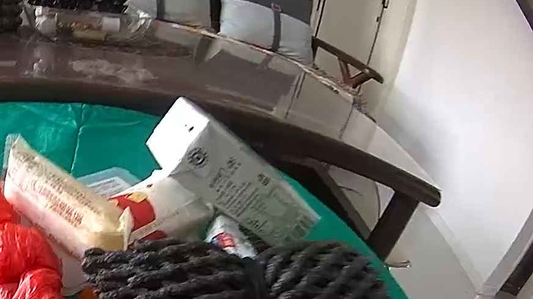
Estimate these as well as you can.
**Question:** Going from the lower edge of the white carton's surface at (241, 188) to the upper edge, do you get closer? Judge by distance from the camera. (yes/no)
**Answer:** yes

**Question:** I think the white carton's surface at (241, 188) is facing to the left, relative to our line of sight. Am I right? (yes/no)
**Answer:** no

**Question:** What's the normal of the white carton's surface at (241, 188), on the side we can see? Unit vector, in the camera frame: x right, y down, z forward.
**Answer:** x=0.44, y=0.39, z=-0.81

